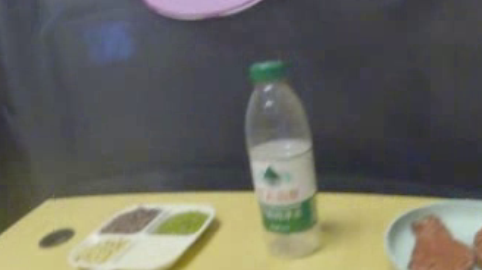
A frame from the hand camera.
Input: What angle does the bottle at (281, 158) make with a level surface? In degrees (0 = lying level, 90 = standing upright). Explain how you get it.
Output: Ends: lower (295, 255); upper (267, 62)
Axis, upper to lower (right, down, forward): x=0.15, y=0.98, z=0.14
Up: x=-0.14, y=-0.96, z=-0.24
Result: 84°
